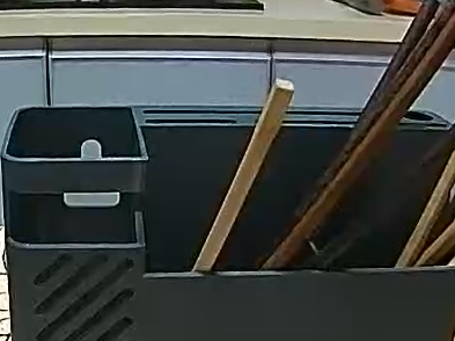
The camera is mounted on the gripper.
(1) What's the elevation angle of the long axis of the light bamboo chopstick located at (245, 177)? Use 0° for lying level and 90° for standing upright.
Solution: 64 degrees
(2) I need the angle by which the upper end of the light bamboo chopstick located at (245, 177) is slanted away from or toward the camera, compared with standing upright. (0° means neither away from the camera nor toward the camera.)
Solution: toward by 21 degrees
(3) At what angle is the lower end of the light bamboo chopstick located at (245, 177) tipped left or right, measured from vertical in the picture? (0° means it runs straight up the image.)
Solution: left by 24 degrees
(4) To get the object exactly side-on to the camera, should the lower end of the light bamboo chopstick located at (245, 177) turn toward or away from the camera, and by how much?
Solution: turn it toward the camera by 39 degrees
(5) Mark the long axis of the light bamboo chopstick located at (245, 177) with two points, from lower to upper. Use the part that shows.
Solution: (199, 272) and (287, 80)
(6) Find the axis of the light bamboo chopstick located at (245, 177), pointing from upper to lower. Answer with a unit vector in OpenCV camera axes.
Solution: (-0.32, 0.72, 0.62)
